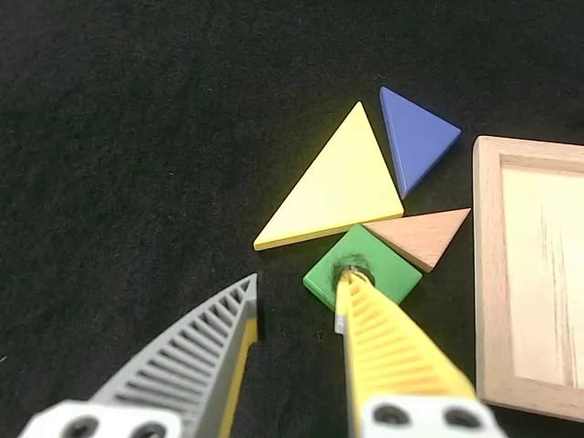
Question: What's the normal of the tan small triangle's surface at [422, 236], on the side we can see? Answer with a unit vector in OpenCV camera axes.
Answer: (0.06, -0.44, -0.89)

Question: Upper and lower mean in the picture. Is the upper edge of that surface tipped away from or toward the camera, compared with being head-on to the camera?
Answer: away

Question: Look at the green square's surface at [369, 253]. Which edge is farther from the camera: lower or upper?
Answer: upper

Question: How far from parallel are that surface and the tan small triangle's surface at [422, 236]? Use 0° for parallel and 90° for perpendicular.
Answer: 5°

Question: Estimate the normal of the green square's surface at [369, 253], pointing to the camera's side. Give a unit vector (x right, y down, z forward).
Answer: (0.01, -0.39, -0.92)

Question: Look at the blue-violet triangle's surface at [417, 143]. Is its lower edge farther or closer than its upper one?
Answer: closer

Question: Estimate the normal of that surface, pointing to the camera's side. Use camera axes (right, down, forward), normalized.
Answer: (-0.03, -0.39, -0.92)

